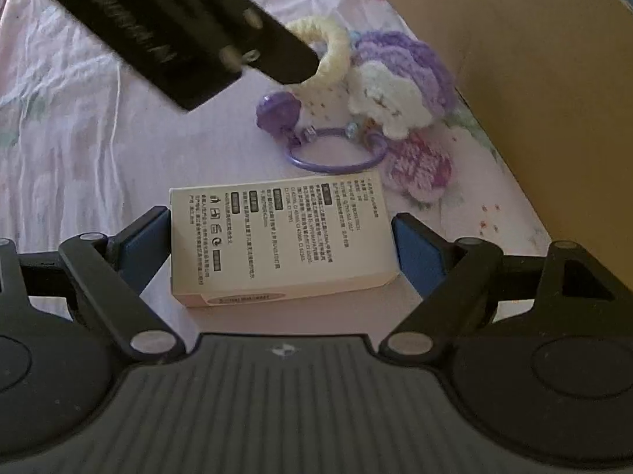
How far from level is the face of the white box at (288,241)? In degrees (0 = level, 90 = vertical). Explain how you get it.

Normal (right, down, forward): x=0.11, y=-0.32, z=-0.94
Up: x=0.09, y=-0.32, z=-0.94
Result: 1 degree

